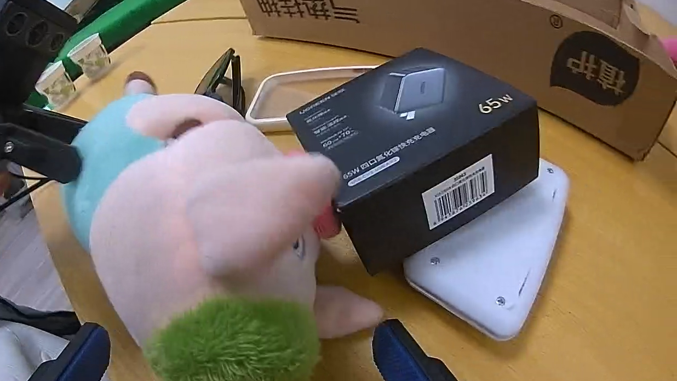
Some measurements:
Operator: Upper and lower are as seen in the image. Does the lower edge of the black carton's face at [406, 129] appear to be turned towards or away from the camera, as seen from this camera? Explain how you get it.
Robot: Normal (right, down, forward): (-0.26, -0.66, -0.70)
Result: towards the camera
